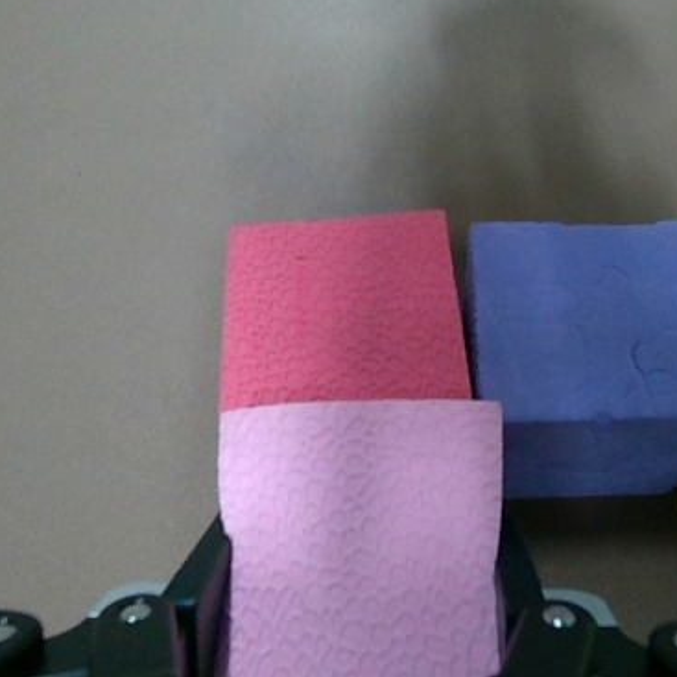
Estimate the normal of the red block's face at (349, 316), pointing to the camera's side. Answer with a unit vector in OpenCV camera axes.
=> x=-0.12, y=-0.50, z=-0.86
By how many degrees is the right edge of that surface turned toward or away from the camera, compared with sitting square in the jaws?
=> Toward the camera by 1 deg
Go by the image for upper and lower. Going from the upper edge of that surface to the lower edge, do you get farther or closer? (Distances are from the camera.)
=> Closer
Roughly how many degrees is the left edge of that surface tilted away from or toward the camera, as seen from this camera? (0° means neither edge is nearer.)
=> Away from the camera by 7 deg
